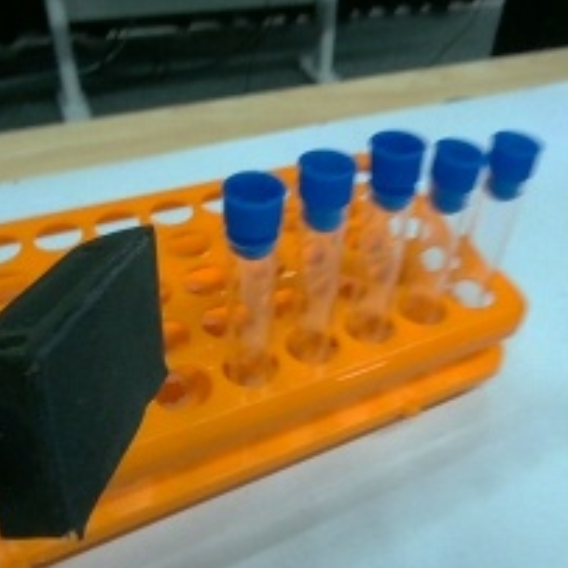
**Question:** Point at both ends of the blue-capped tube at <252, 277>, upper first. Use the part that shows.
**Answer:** <254, 172> and <249, 384>

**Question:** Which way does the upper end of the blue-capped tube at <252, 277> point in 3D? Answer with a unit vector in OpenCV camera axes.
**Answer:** x=0.05, y=-0.64, z=-0.77

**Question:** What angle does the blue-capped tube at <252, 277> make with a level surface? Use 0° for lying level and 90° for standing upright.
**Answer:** 82°

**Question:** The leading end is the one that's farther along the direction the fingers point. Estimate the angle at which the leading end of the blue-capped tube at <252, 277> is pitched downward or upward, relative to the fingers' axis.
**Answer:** 62° downward

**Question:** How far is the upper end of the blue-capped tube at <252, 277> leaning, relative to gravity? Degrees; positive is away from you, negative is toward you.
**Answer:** -8

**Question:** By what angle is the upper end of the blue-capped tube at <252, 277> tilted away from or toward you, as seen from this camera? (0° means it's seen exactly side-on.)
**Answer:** 52° toward me

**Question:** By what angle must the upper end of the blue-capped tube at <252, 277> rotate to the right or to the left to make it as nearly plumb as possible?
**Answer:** 0°

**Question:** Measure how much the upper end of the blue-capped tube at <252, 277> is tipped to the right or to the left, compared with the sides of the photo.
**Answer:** 1° to the right

